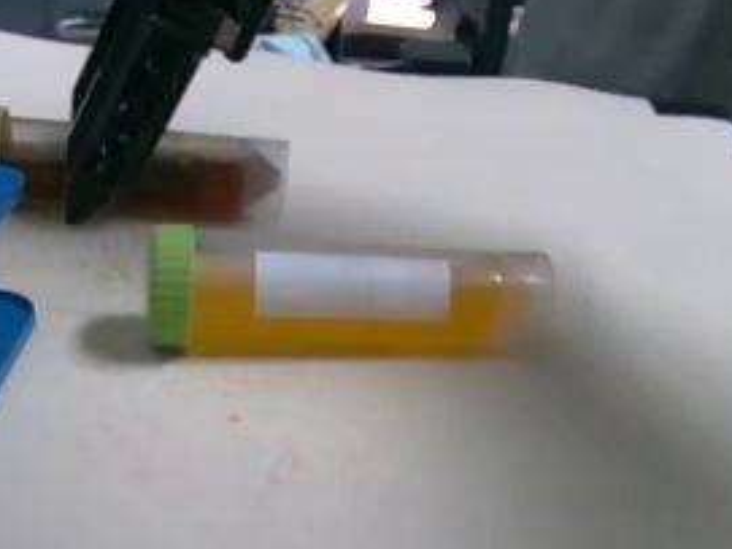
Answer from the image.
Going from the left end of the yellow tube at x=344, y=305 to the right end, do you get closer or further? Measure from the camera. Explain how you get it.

Ends: right x=549, y=308; left x=149, y=303
Axis, left to right (right, down, forward): [0.95, 0.04, 0.31]
Result: further

